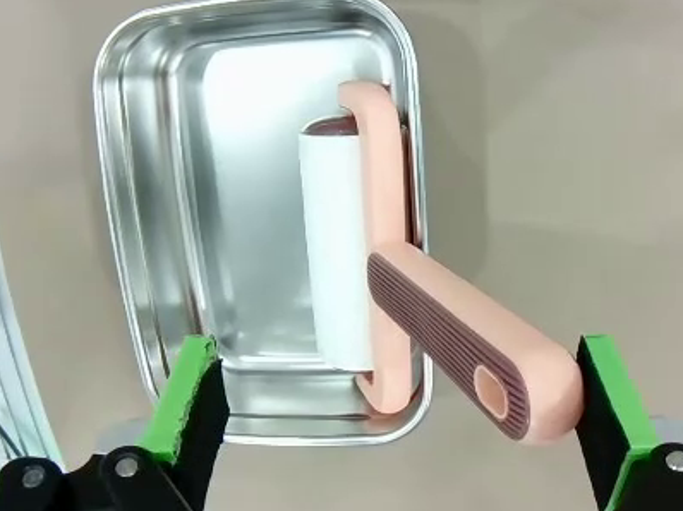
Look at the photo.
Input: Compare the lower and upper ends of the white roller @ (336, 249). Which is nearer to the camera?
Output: upper
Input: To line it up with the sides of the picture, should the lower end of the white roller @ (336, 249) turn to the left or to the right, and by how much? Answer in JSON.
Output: {"turn": "left", "degrees": 5}
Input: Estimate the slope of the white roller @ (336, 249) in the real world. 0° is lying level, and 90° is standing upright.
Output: 3 deg
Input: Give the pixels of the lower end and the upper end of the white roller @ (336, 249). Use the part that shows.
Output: (348, 373) and (325, 126)
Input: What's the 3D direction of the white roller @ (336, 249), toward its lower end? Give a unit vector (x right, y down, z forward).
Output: x=0.09, y=0.97, z=0.24
